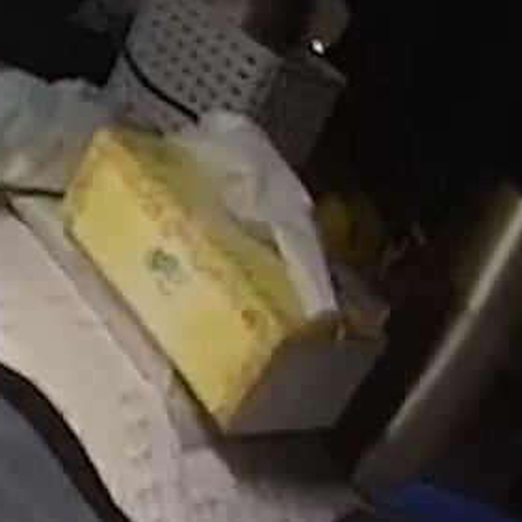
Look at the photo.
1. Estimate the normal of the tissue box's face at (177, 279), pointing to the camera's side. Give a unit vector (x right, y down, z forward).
x=-0.56, y=-0.03, z=-0.83
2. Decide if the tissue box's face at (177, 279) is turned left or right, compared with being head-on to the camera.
left
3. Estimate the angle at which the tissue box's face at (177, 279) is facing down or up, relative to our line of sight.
up by 1 degree
